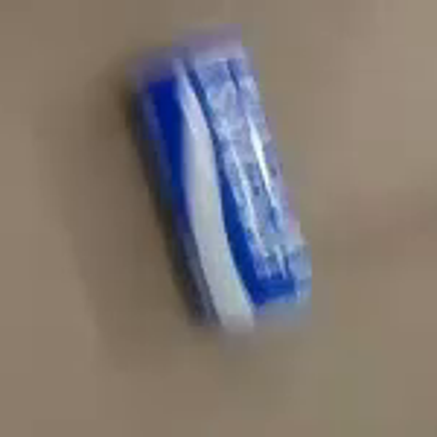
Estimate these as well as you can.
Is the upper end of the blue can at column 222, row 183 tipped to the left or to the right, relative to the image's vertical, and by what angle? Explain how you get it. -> Ends: upper column 179, row 45; lower column 266, row 322
Result: 17° left.
